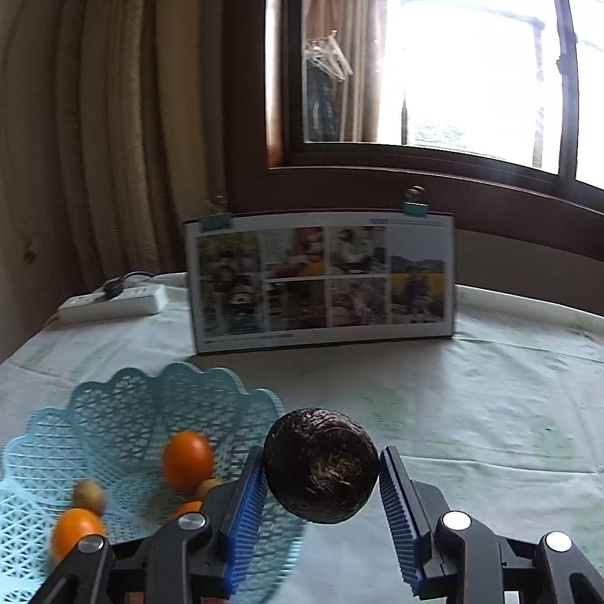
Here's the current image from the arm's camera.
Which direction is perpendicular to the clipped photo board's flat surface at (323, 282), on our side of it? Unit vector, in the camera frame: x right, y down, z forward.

x=0.06, y=0.11, z=-0.99

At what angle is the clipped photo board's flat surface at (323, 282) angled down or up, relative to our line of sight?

3 deg down.

